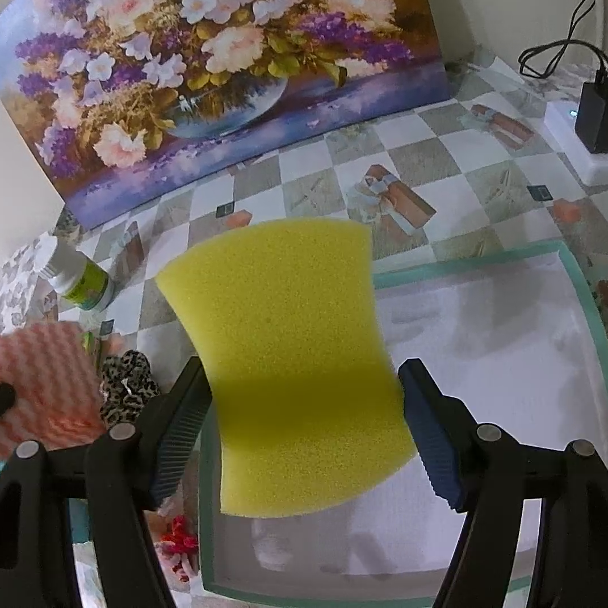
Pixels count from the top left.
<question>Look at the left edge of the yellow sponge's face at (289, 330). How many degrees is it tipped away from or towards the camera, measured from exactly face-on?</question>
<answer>5° towards</answer>
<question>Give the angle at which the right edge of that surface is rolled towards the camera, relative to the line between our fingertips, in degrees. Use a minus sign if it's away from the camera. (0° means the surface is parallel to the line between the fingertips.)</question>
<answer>-7</answer>
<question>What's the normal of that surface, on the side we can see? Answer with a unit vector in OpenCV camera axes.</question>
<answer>(0.13, -0.17, -0.98)</answer>
